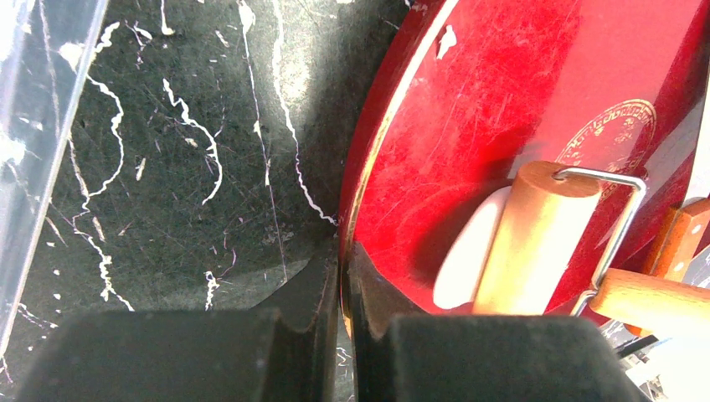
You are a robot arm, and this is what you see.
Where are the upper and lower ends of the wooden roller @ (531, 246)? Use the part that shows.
(565, 166) and (498, 325)
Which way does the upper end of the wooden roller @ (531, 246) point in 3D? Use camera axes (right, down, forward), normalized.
(0.11, -0.88, -0.47)
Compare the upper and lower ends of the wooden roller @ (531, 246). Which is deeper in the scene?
The lower end.
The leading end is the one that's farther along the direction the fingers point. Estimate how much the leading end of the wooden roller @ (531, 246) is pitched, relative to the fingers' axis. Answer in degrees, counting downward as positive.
-68
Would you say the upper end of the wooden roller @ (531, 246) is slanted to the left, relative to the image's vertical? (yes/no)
No.
